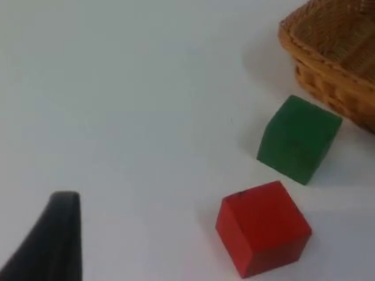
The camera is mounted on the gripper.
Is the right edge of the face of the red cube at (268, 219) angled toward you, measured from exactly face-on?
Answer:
No
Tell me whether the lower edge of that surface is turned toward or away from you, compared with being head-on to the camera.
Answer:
Toward
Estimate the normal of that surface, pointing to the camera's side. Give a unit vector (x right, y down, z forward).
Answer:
x=0.08, y=-0.62, z=-0.78
